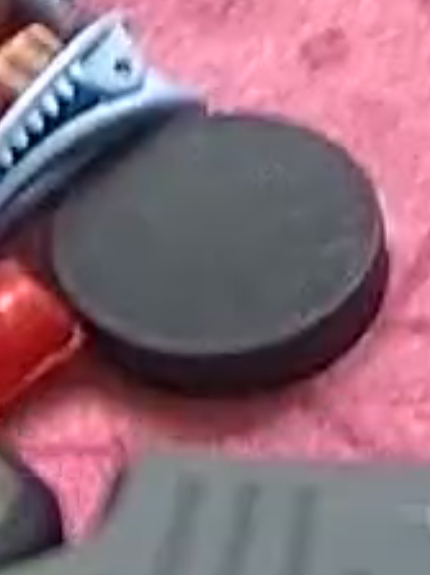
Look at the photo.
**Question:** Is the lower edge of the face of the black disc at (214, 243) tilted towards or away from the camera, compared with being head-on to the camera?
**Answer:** towards the camera

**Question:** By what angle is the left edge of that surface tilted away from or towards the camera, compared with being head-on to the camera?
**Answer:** 6 degrees away from the camera

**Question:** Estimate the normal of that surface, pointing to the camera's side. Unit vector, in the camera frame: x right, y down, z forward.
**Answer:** (-0.08, -0.62, -0.78)

